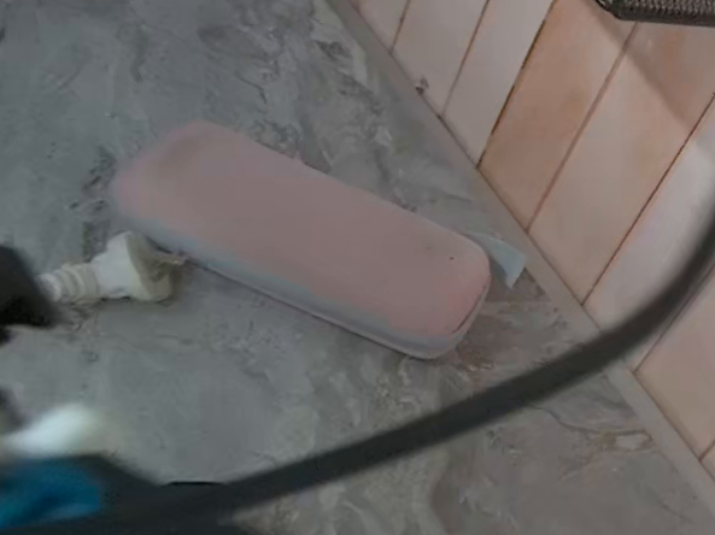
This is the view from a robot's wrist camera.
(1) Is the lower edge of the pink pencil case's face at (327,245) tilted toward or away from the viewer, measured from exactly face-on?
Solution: toward the viewer
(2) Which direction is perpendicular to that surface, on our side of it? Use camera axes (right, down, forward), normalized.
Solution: x=0.11, y=-0.51, z=-0.85
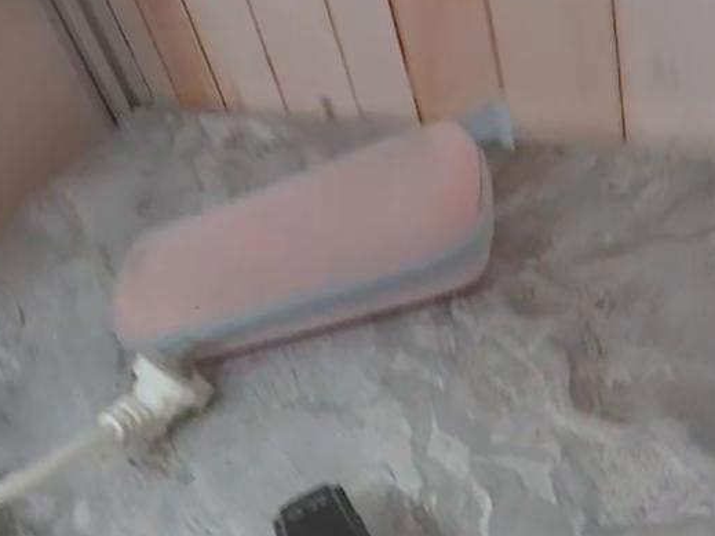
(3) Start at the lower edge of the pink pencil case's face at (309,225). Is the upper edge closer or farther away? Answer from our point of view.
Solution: farther away
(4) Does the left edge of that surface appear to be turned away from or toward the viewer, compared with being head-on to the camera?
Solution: away from the viewer
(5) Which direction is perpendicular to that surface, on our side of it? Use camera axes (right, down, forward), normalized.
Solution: x=-0.35, y=-0.68, z=-0.64
